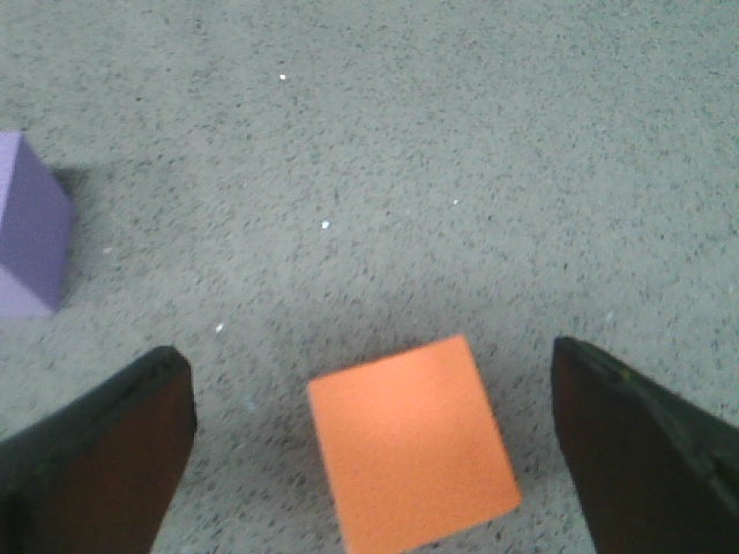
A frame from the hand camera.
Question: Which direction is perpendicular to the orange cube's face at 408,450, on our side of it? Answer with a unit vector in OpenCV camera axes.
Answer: (0.03, -0.40, -0.91)

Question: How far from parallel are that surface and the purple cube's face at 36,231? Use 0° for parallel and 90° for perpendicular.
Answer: 87 degrees.

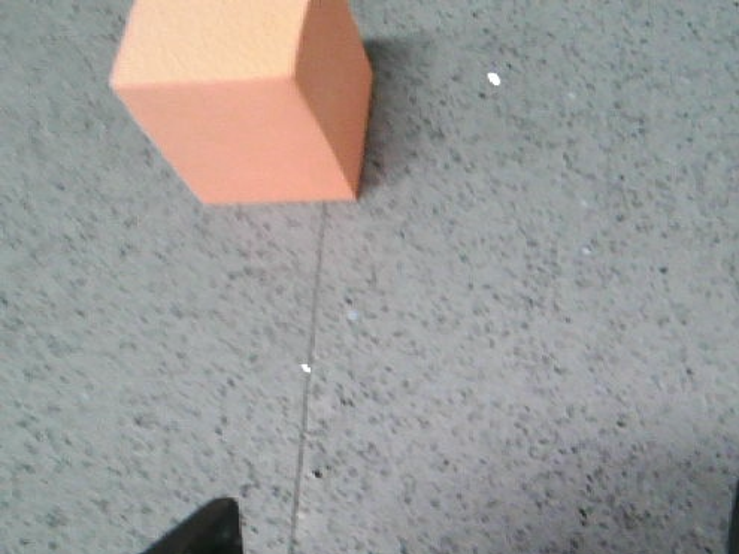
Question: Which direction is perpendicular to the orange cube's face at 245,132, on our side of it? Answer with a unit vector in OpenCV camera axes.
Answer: (-0.11, 0.87, -0.48)

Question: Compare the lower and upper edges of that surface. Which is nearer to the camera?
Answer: Upper.

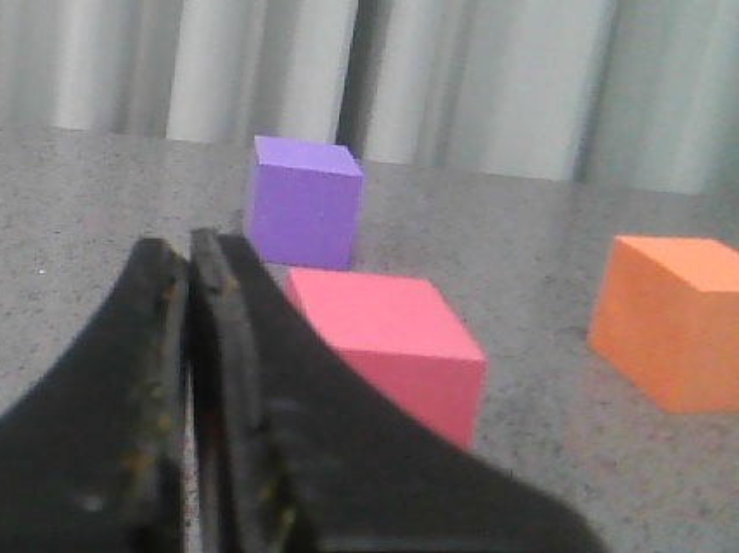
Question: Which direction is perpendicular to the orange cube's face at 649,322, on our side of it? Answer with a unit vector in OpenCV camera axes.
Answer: (-0.89, 0.01, -0.46)

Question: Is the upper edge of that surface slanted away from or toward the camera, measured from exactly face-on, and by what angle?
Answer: Toward by 4 degrees.

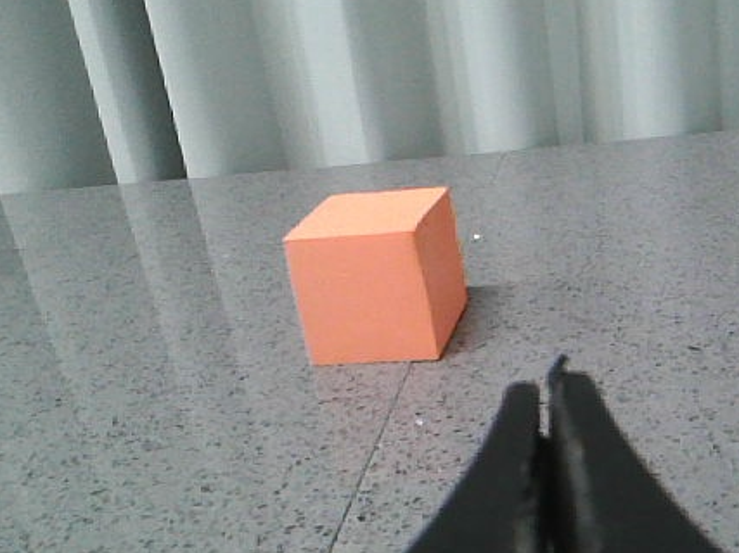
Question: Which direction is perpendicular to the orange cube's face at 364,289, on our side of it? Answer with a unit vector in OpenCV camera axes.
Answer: (-0.29, 0.39, -0.87)

